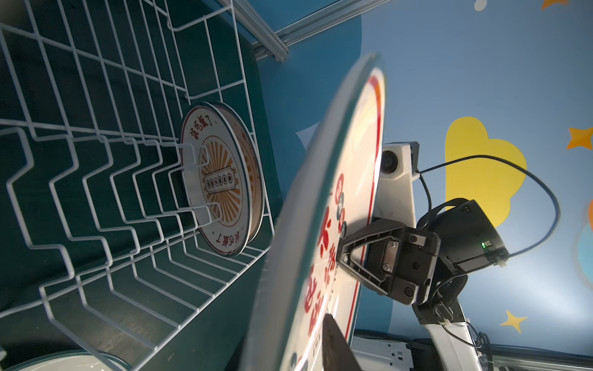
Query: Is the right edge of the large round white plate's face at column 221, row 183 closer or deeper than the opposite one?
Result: closer
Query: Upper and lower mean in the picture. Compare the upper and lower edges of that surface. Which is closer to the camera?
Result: upper
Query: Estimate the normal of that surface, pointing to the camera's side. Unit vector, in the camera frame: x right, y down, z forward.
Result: x=-0.66, y=0.18, z=-0.73
